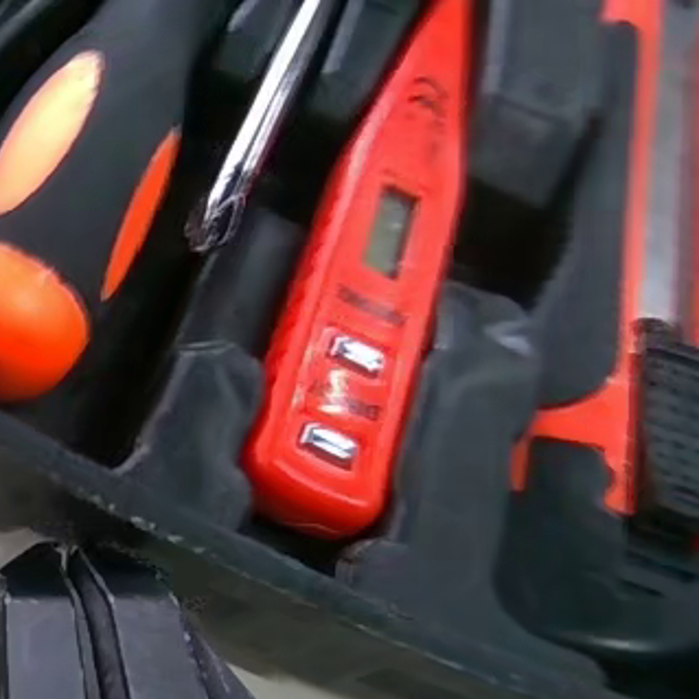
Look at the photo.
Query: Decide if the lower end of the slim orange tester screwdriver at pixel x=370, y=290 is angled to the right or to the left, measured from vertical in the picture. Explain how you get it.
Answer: Ends: lower x=302, y=532; upper x=451, y=0
Result: to the left
